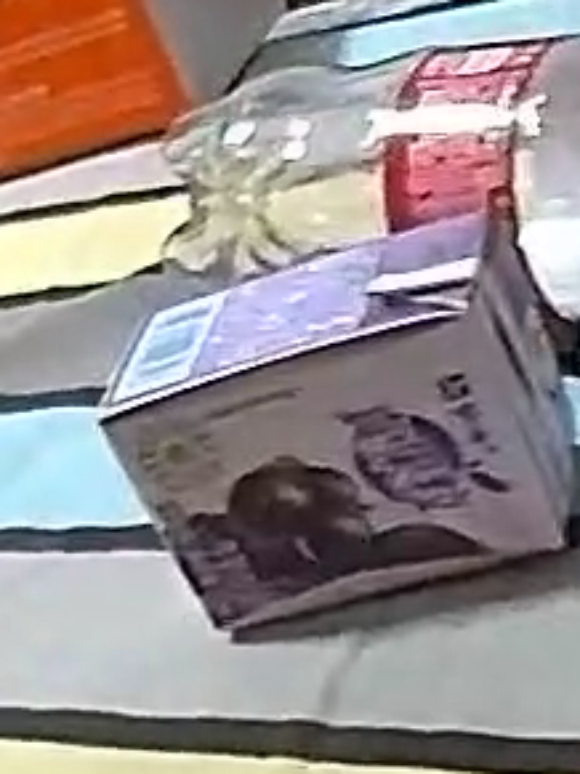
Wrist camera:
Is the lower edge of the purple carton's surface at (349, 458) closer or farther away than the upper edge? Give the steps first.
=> Normal (right, down, forward): [-0.19, 0.52, -0.83]
Result: Farther away.
